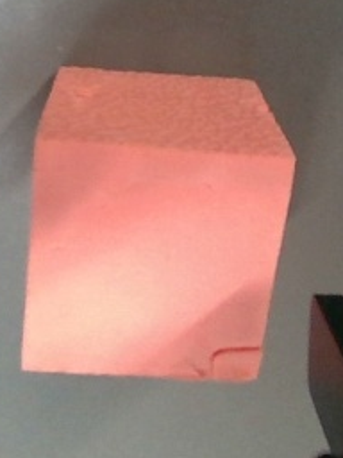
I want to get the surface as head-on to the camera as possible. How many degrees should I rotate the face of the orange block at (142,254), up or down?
Turn it up by 30 deg
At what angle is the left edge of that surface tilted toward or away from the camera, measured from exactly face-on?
Toward the camera by 2 deg
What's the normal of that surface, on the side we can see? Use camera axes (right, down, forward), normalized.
[0.07, 0.46, -0.88]
